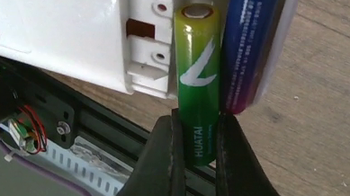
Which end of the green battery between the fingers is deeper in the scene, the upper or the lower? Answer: The lower end
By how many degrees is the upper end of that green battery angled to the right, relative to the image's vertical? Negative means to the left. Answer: 0
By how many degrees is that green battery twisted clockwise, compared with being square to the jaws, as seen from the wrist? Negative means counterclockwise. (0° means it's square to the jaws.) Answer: 1
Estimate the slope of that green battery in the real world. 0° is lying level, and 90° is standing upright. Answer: 6°
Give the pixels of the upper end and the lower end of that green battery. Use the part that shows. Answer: (198, 3) and (198, 165)
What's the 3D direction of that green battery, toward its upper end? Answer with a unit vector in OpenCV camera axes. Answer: x=-0.04, y=-0.74, z=-0.67
